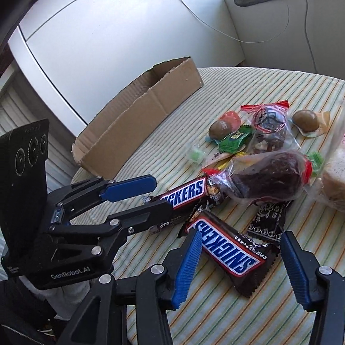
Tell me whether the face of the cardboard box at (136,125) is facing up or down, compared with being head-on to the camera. Down.
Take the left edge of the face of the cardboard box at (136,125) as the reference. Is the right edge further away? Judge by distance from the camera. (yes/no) Yes.
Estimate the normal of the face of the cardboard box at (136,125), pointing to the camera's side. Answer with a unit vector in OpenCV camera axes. [0.61, 0.37, -0.70]
